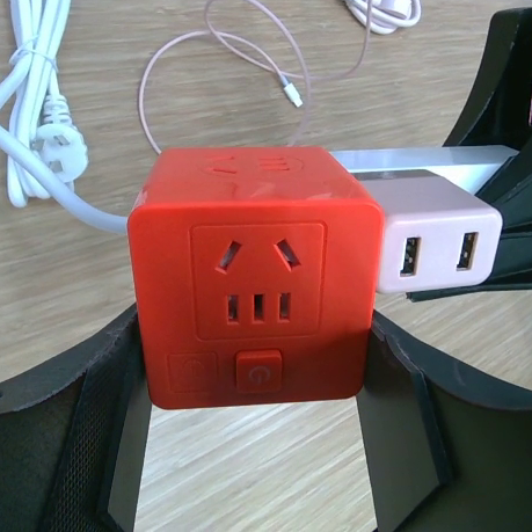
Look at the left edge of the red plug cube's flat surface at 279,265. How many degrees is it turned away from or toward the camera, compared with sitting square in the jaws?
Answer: 4° toward
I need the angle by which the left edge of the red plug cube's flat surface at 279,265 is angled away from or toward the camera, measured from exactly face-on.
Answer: 7° toward
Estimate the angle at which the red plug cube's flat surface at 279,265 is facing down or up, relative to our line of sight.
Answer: 25° down
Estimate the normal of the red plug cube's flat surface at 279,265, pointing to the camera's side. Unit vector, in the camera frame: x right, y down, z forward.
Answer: (0.09, 0.42, -0.90)
